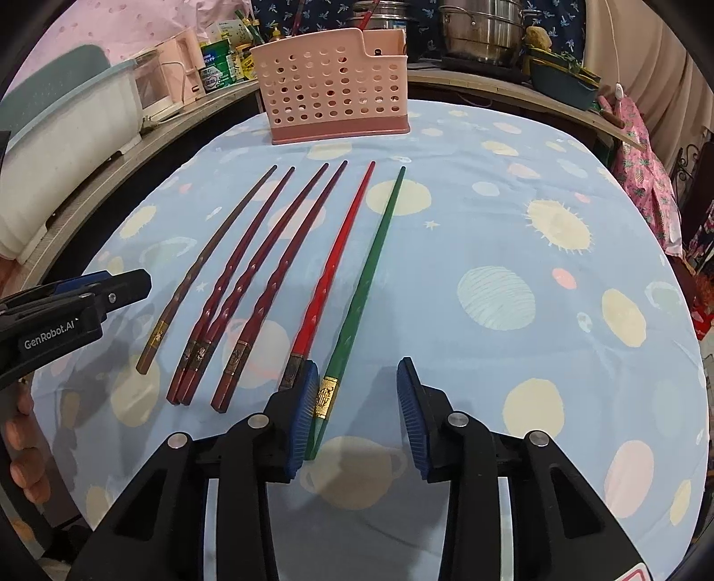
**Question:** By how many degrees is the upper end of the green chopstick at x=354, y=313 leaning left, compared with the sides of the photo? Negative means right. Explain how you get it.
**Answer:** Ends: upper x=404, y=166; lower x=305, y=459
Result: -19

